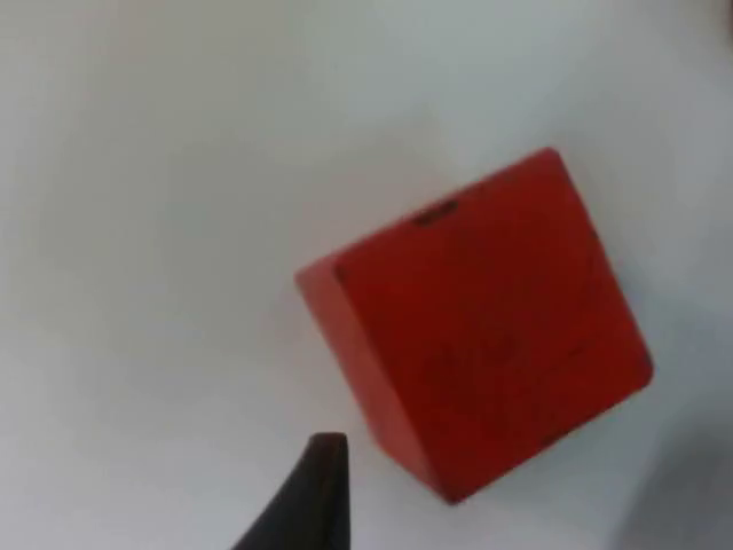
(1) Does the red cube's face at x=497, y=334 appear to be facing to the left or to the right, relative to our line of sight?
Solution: right
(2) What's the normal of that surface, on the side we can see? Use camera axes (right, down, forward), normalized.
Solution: x=0.23, y=-0.05, z=-0.97
